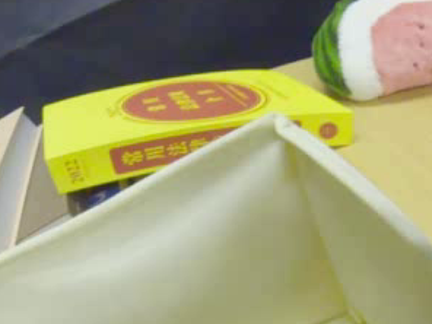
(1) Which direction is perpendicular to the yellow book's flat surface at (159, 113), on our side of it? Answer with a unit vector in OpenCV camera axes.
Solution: (-0.07, -0.87, -0.49)
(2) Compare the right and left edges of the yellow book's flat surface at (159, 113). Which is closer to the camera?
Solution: the right edge
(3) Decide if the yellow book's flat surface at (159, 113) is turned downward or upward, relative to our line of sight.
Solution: upward
